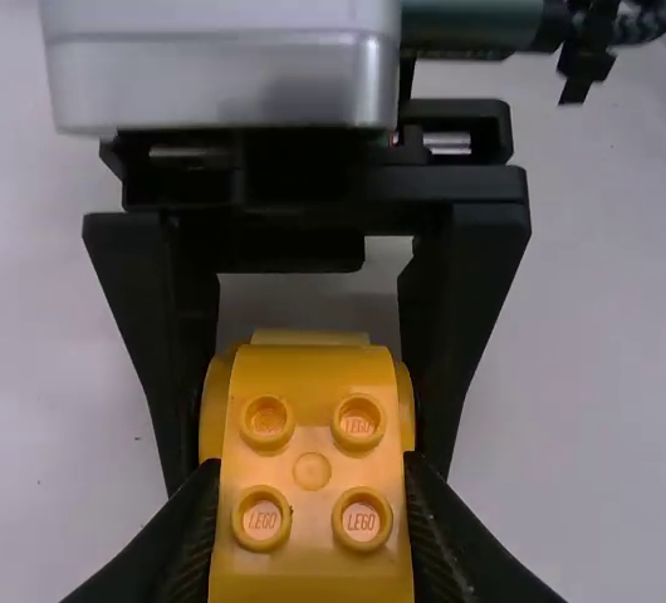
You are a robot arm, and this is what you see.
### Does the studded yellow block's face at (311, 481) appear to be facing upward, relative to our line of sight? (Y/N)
Y

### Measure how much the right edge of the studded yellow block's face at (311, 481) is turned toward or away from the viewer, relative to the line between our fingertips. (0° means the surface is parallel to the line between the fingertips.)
toward by 1°

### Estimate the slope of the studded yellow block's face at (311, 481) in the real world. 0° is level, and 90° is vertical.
6°

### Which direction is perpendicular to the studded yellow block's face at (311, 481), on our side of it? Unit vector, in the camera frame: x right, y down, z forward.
(0.01, -0.55, -0.84)

